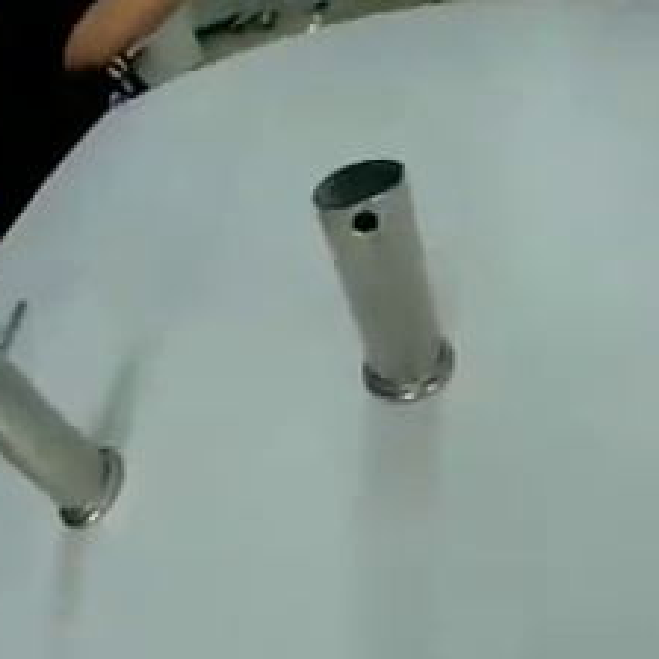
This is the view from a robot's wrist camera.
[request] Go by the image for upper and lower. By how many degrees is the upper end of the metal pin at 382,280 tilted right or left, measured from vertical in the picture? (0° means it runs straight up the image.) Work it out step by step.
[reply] Ends: upper 357,162; lower 413,400
Result: left by 13°
